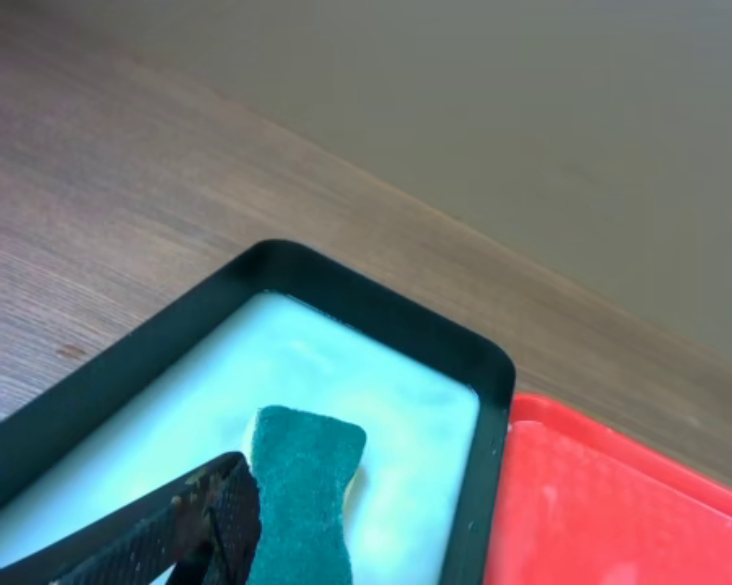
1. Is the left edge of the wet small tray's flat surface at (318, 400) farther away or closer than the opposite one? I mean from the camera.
Closer
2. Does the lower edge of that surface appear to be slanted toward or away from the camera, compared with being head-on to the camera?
Toward the camera
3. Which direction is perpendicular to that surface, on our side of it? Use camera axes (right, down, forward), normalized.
(0.33, -0.76, -0.56)
